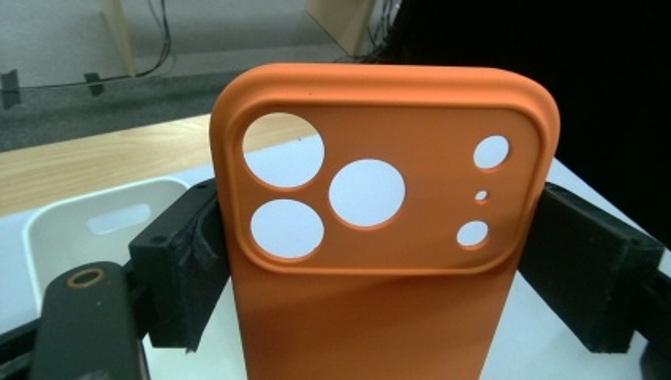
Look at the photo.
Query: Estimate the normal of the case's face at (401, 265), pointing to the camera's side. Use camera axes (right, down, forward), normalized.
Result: [0.01, 0.41, -0.91]
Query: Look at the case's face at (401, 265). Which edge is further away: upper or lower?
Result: Lower
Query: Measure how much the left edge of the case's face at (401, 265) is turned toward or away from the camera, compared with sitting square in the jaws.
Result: Toward by 1 deg
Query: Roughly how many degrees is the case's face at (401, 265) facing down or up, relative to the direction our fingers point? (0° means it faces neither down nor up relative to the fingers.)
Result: Down by 7 deg
